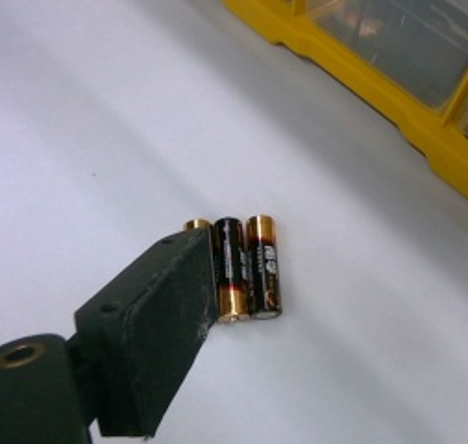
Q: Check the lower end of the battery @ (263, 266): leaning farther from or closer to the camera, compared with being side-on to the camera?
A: closer to the camera
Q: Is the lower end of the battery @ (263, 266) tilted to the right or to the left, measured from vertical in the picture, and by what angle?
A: 3 degrees to the right
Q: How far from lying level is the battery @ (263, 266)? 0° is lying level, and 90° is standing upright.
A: 2 degrees
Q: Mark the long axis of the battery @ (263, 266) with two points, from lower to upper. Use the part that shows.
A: (266, 318) and (260, 215)
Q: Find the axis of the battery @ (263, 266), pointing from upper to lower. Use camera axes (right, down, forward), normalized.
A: (0.02, 0.89, -0.45)
